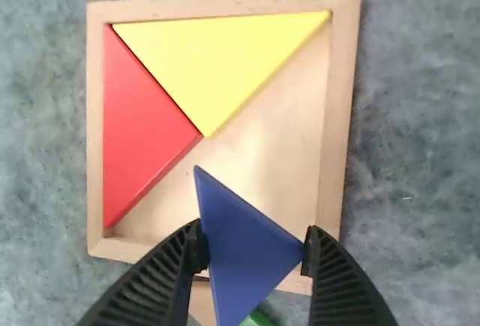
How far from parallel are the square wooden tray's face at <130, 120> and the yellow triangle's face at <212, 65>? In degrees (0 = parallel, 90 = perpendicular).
5°

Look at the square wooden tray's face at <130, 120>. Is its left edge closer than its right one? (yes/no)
No

